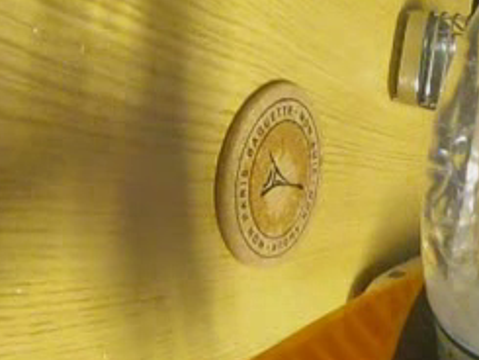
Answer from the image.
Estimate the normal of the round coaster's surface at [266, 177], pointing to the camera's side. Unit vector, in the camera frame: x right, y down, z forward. x=0.86, y=0.15, z=-0.48
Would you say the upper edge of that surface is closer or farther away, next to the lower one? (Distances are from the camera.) Closer.
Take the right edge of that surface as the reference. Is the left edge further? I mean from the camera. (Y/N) N
